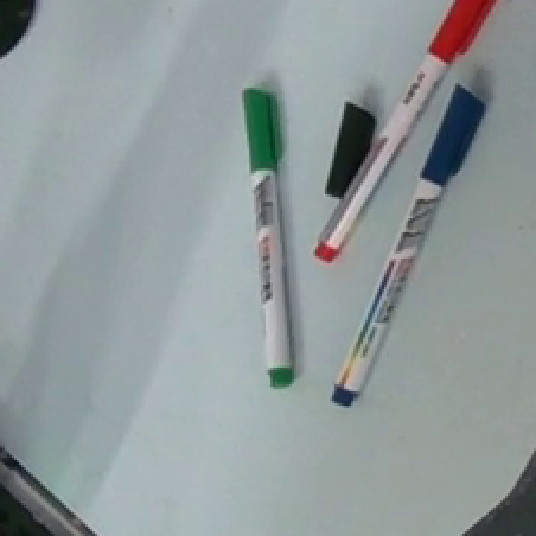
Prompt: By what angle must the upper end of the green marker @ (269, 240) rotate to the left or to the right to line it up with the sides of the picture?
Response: Turn it 4 deg right.

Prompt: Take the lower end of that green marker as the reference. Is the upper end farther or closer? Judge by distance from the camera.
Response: Farther.

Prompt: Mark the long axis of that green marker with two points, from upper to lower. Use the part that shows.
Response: (259, 88) and (280, 387)

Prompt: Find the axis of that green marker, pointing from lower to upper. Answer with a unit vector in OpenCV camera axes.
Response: [-0.06, -0.95, 0.32]

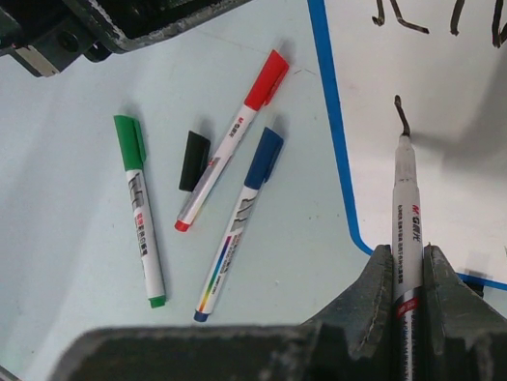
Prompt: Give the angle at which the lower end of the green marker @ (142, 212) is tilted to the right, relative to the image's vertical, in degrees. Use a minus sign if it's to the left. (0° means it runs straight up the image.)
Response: 10

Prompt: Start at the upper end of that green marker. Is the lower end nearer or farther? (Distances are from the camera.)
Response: Nearer.

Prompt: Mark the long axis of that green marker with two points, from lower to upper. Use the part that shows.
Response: (158, 307) and (126, 115)

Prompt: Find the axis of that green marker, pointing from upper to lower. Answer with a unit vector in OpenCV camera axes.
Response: [0.16, 0.97, -0.17]

